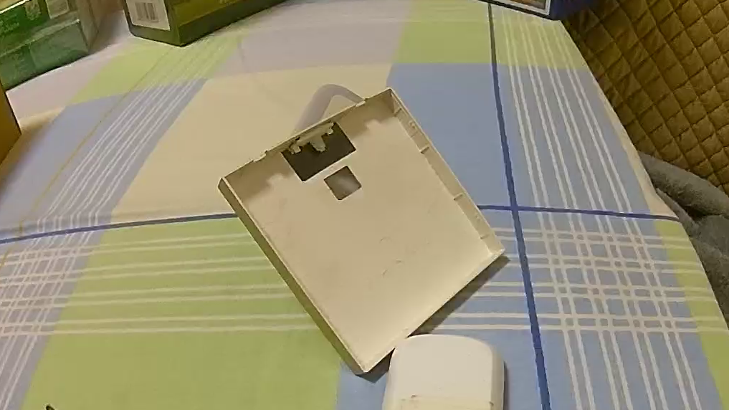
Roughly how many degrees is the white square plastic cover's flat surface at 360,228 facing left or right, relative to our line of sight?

right by 24°

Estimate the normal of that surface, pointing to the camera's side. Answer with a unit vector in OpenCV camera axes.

[0.39, -0.37, -0.84]

